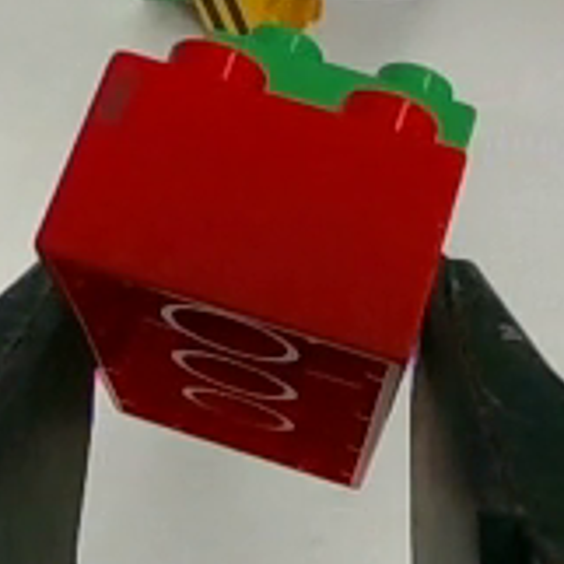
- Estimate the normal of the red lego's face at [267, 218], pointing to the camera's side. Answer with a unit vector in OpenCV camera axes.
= (0.00, -0.30, -0.95)
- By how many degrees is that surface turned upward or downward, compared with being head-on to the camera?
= Upward by 20°.
